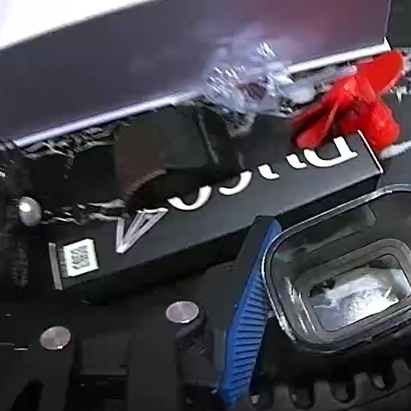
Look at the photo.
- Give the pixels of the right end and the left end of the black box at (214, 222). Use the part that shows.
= (374, 150) and (56, 288)
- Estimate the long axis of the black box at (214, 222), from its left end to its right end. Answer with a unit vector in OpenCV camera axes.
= [0.90, -0.40, -0.14]
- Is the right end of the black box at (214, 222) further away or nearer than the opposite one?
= nearer
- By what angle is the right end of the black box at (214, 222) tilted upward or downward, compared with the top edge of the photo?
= 24 degrees up
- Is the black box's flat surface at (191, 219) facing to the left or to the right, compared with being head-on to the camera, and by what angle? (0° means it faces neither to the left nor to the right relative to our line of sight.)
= 17 degrees left
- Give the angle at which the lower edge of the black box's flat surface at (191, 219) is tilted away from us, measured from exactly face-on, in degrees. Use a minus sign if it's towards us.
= -19
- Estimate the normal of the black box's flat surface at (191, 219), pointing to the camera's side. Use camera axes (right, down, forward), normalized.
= [-0.25, -0.34, -0.91]
